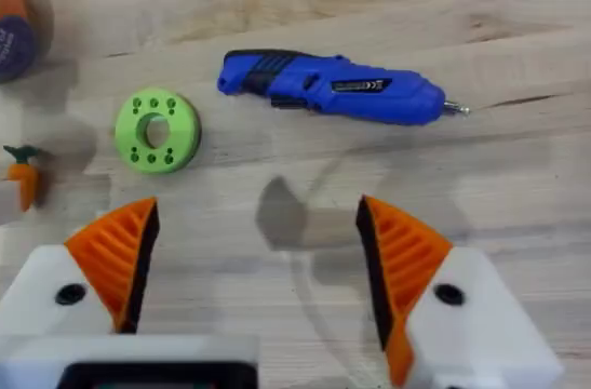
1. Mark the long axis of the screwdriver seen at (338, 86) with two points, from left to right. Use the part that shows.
(220, 64) and (469, 112)
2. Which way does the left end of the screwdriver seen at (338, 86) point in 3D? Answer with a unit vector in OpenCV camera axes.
[-0.96, -0.26, 0.13]
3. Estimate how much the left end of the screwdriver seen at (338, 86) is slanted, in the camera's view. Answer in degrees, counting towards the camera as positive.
-6
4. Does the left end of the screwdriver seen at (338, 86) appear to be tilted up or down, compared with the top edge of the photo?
Up
